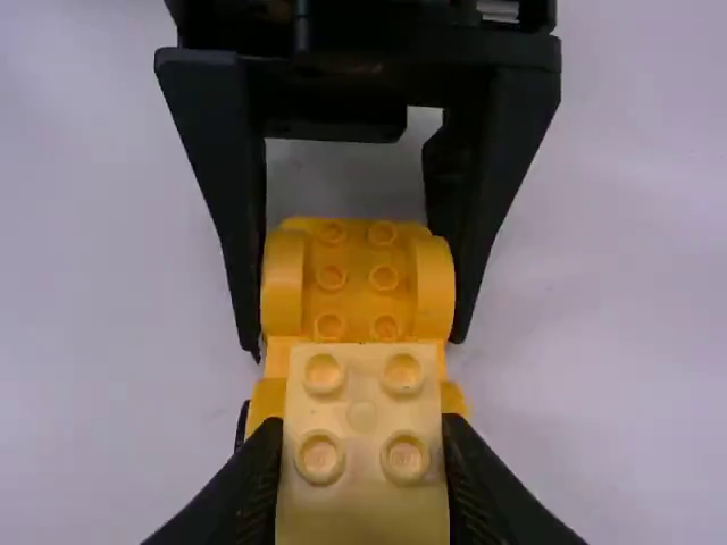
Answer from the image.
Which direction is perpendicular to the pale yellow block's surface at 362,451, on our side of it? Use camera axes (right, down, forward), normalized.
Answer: [0.04, -0.43, -0.90]
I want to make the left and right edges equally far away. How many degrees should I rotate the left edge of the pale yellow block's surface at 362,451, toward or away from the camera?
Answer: turn it away from the camera by 2 deg
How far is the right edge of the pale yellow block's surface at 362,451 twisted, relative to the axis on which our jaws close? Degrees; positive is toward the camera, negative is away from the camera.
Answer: -3
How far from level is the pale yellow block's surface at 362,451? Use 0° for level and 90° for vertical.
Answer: 3 deg
